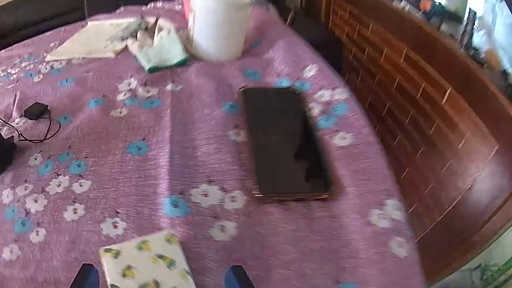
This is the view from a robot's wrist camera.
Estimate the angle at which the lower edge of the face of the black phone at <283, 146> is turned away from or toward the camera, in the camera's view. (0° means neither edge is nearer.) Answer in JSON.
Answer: {"direction": "toward", "degrees": 44}
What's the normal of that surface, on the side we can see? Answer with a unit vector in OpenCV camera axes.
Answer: (0.06, -0.70, -0.71)
